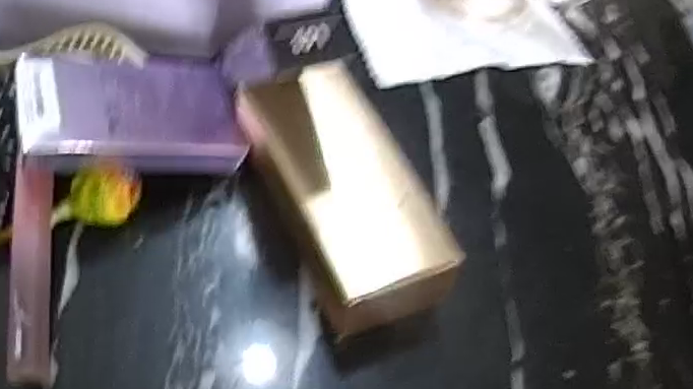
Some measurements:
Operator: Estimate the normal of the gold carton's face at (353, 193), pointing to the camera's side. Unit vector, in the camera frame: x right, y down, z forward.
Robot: x=0.09, y=-0.57, z=-0.82
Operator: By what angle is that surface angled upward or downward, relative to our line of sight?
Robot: 35° up.
